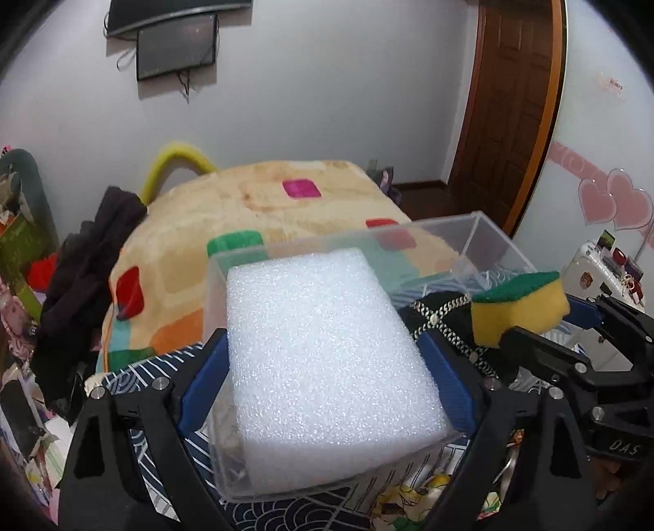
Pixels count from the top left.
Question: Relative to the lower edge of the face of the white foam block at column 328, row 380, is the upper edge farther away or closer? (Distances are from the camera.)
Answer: Farther away.

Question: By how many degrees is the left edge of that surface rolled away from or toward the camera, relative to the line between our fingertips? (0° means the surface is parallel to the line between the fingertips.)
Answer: Away from the camera by 1°.

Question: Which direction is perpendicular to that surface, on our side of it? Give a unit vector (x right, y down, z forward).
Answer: x=0.00, y=-0.72, z=-0.69

